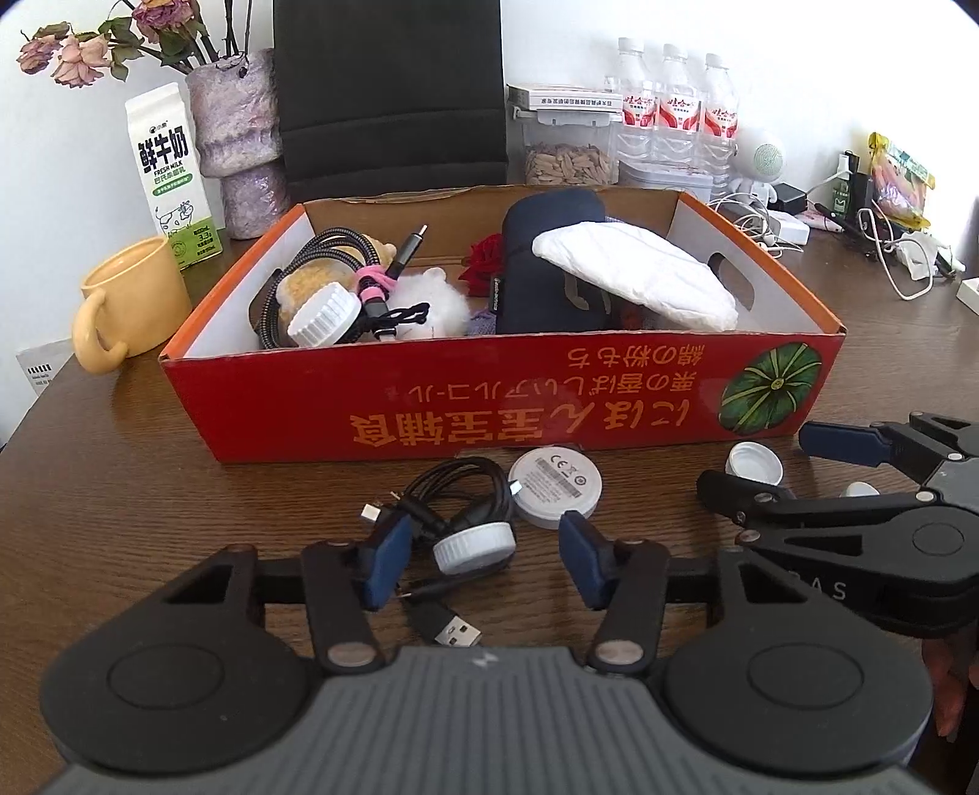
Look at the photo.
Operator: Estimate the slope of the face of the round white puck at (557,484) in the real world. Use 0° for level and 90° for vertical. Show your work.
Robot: Normal (right, down, forward): x=-0.02, y=-0.77, z=-0.64
Up: x=-0.03, y=-0.76, z=-0.65
Result: 1 degree
